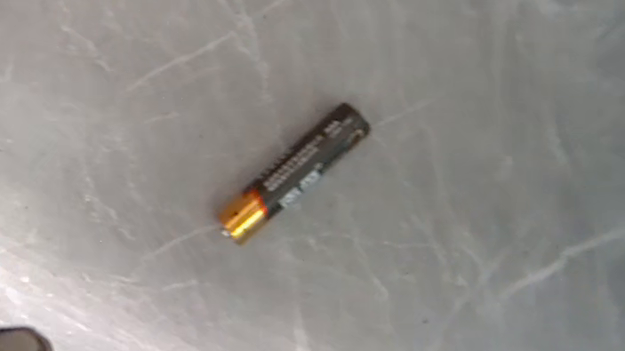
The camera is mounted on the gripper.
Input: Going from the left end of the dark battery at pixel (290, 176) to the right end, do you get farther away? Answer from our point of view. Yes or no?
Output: Yes.
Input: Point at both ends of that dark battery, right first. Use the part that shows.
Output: (360, 113) and (225, 234)
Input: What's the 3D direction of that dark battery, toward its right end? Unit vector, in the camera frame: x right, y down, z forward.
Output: [0.73, -0.66, 0.16]
